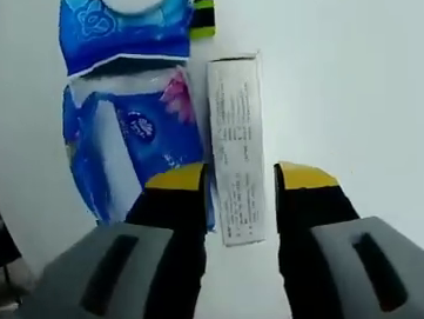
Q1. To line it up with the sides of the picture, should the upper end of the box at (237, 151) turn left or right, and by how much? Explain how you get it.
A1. Ends: upper (231, 57); lower (244, 244)
Result: Turn it right by 4 degrees.

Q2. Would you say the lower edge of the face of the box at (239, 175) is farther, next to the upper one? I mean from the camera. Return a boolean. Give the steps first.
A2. Normal (right, down, forward): (0.07, 0.35, -0.93)
Result: True

